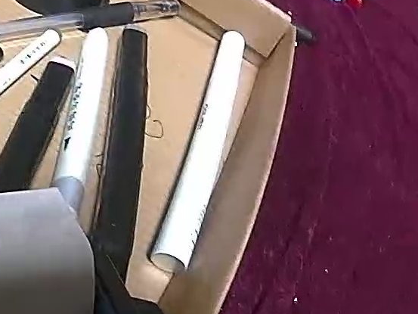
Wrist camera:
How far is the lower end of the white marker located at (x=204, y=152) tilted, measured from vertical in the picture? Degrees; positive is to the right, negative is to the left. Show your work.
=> Ends: lower (x=164, y=269); upper (x=234, y=31)
Result: -16
